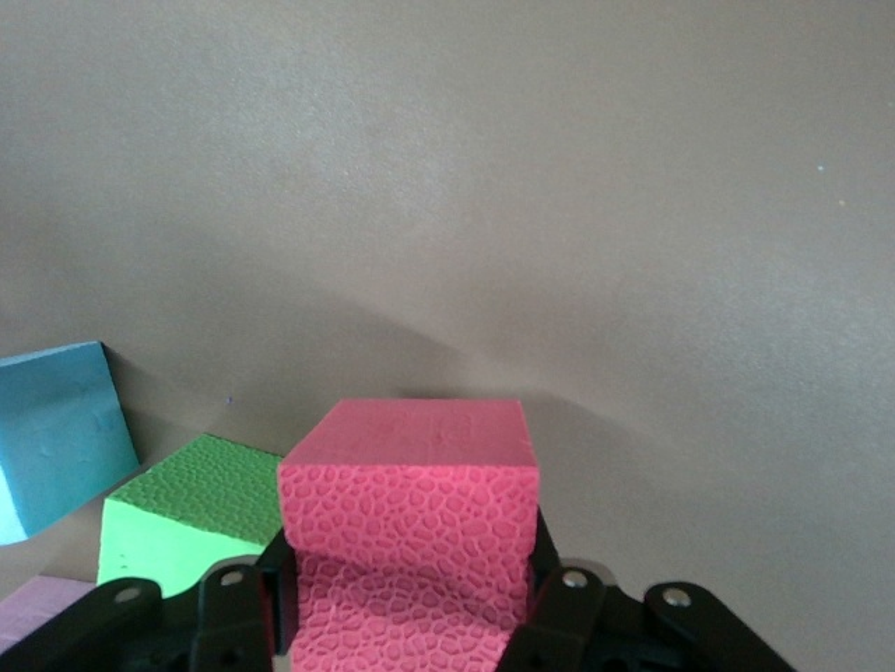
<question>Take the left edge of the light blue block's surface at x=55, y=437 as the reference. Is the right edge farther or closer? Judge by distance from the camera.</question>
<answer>Farther</answer>
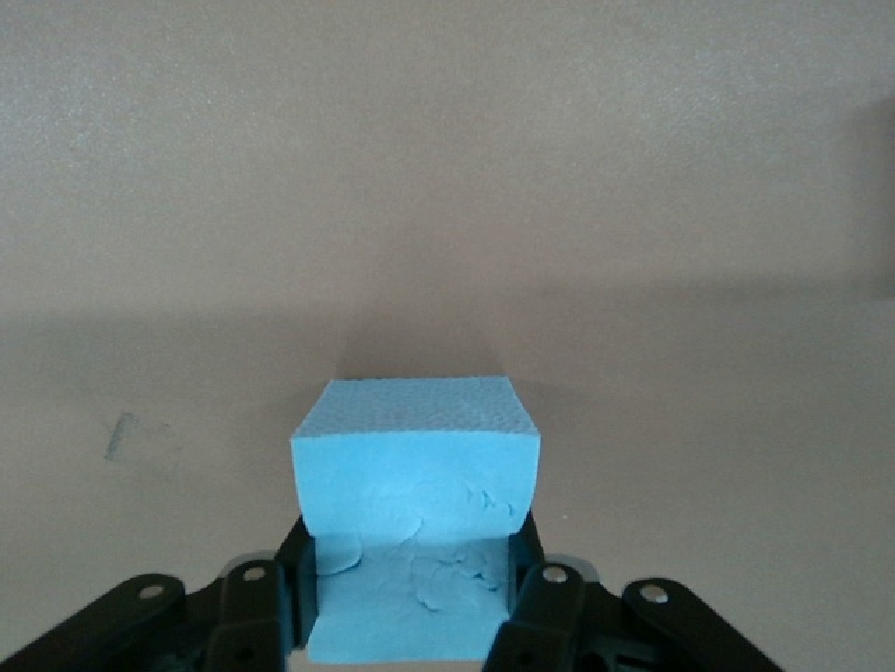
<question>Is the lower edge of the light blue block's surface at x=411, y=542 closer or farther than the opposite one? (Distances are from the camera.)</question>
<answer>Farther</answer>
